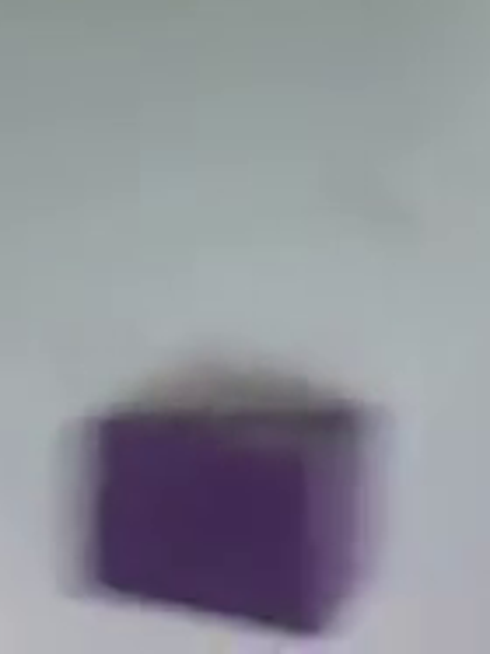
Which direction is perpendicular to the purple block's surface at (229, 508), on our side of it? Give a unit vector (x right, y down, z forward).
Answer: [0.50, 0.18, -0.85]
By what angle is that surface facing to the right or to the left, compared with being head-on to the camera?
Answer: 30° right
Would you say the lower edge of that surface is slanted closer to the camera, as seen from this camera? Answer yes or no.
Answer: No
